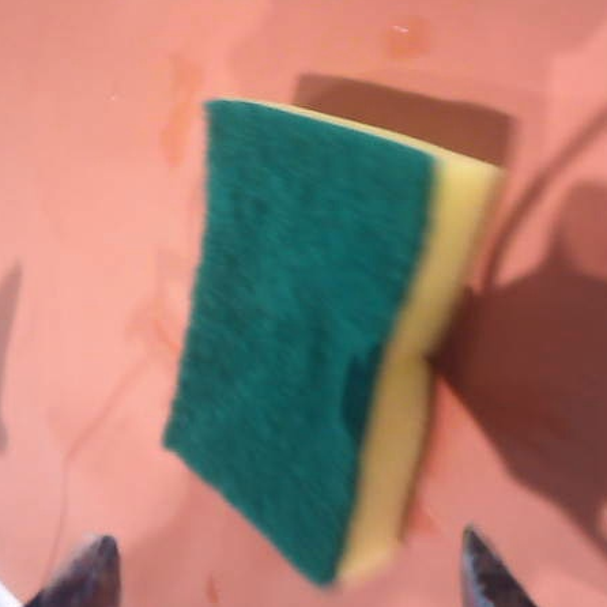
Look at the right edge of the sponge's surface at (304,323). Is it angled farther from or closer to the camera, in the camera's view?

Closer to the camera.

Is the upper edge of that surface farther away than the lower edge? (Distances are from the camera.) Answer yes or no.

No.

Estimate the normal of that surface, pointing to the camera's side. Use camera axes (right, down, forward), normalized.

[-0.69, 0.09, -0.72]

